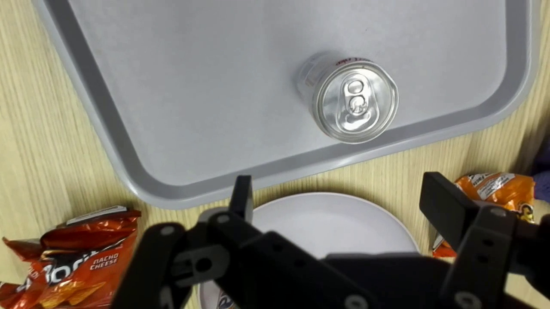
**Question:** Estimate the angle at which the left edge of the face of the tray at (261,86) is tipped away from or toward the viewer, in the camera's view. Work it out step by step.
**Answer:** Normal (right, down, forward): x=0.05, y=0.34, z=-0.94
Result: 0°.

